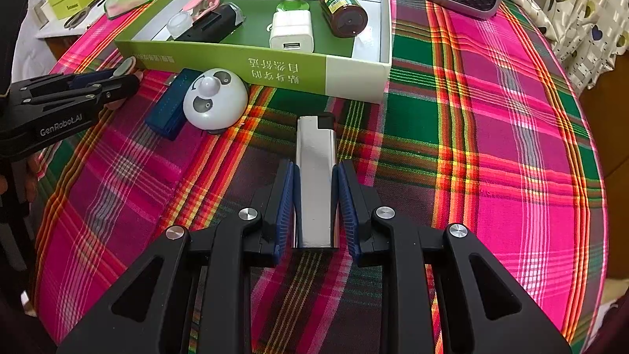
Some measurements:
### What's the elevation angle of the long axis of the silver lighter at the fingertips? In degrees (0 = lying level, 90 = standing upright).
3 deg

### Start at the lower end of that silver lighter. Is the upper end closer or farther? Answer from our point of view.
farther

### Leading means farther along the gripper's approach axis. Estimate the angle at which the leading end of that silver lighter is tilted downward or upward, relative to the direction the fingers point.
upward by 40 deg

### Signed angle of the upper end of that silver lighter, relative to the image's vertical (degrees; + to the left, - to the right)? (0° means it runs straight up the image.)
0

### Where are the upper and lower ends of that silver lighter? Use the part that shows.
(315, 114) and (316, 249)

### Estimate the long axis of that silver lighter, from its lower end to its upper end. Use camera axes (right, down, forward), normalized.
(-0.01, -0.95, 0.31)

